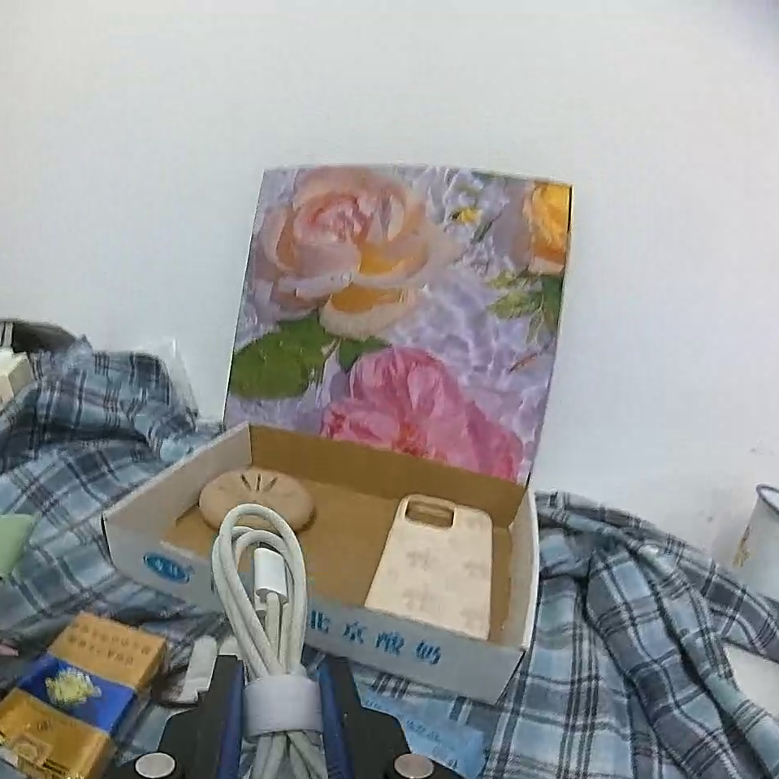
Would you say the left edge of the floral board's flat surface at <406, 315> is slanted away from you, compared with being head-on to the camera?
Yes.
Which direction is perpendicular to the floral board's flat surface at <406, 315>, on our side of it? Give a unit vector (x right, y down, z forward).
[-0.29, -0.06, -0.95]
